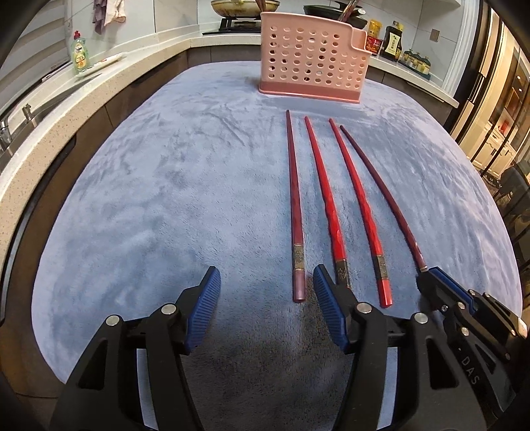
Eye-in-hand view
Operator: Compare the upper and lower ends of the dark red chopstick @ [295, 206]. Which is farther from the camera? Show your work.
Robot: Ends: upper [287, 110]; lower [299, 302]
Axis, lower to upper (right, down, forward): x=0.04, y=-0.82, z=0.57
Result: The upper end.
